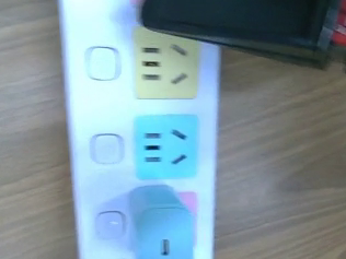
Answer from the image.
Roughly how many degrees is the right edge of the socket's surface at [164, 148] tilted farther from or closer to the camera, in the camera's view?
farther from the camera by 10°

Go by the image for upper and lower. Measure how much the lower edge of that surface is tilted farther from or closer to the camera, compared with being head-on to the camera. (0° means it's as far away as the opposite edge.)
farther from the camera by 9°

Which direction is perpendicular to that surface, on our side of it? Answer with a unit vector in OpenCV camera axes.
x=0.20, y=0.11, z=-0.97

